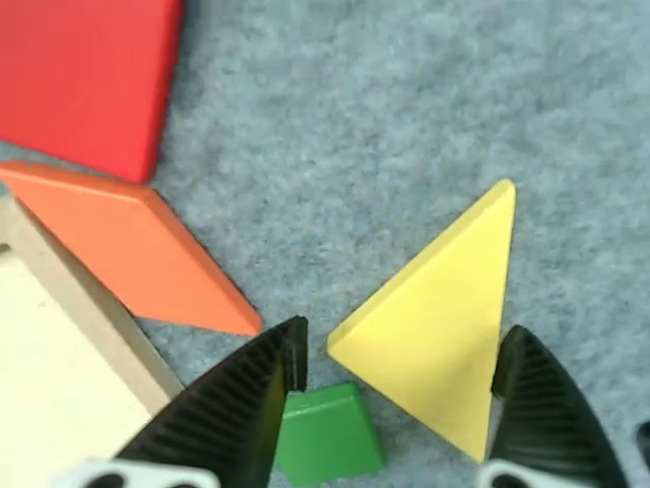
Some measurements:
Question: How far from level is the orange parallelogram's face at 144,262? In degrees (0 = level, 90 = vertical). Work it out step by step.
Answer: Normal (right, down, forward): x=-0.07, y=0.51, z=-0.86
Up: x=-0.04, y=0.46, z=-0.89
Result: 4 degrees

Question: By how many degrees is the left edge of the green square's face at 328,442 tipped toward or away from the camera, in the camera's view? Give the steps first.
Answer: Normal (right, down, forward): x=-0.07, y=0.44, z=-0.89
Result: 5 degrees away from the camera

